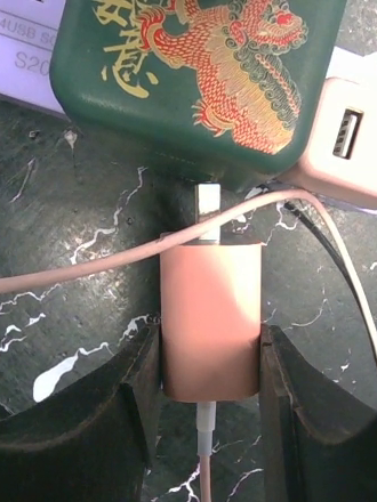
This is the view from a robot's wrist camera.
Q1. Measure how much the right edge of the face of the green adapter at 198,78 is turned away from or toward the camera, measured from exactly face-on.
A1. away by 5°

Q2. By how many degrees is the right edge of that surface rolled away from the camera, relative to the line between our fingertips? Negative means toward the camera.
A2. 8

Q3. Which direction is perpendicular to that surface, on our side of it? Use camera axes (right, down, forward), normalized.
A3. (0.05, 0.06, -1.00)

